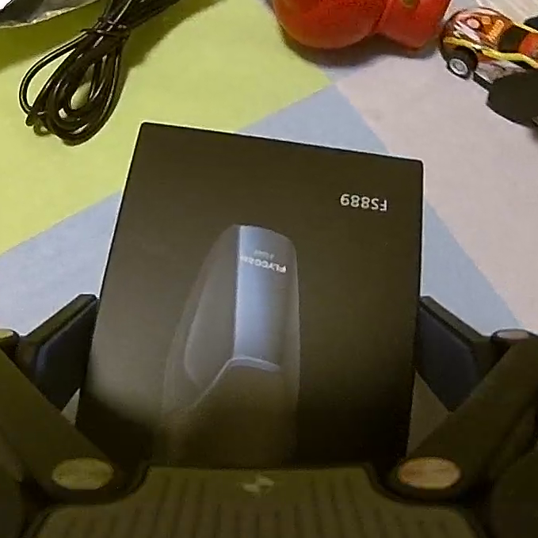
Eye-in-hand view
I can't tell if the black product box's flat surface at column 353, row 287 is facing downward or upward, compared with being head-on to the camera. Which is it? upward
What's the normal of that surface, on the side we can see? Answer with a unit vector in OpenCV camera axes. (0.05, -0.28, -0.96)
